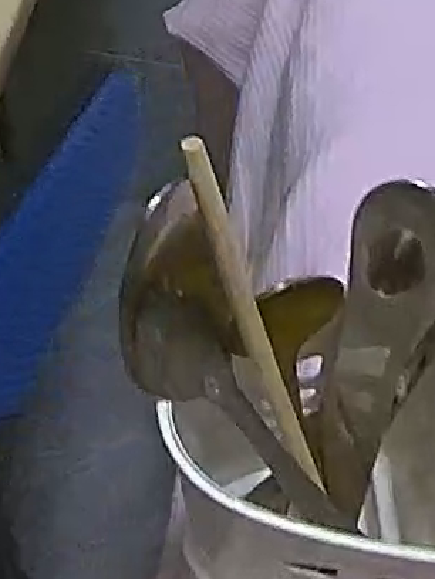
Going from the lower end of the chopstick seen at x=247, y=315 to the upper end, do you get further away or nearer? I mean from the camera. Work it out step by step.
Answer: Ends: upper x=191, y=136; lower x=314, y=489
Axis, lower to upper (right, down, forward): [-0.22, -0.68, -0.70]
Result: nearer
